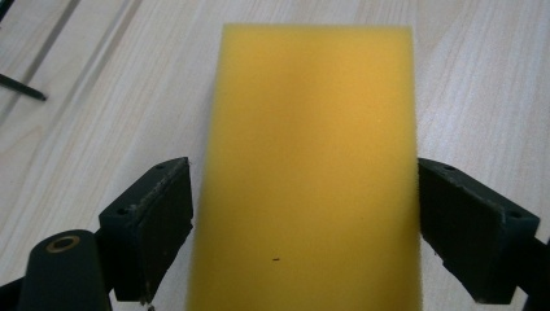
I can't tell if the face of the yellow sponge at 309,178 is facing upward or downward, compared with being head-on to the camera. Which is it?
upward
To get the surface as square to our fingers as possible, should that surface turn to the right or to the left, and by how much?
turn it 4 degrees to the right
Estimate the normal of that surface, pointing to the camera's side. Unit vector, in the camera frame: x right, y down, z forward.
(-0.06, -0.23, -0.97)
